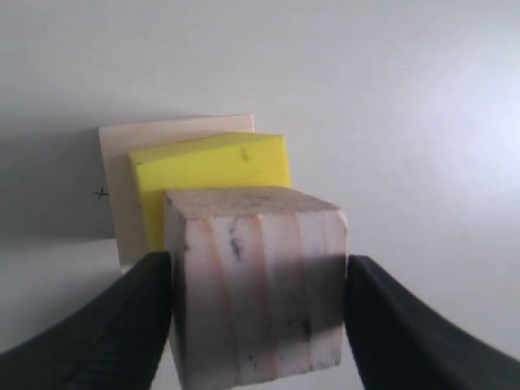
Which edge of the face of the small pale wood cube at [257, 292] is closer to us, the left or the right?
left
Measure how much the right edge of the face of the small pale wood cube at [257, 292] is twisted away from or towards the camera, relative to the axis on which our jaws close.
18 degrees away
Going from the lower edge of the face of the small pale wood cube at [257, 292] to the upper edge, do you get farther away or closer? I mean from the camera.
closer
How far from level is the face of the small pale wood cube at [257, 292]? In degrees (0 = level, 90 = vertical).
5 degrees
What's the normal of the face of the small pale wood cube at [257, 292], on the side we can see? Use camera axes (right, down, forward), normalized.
x=0.31, y=0.12, z=-0.94
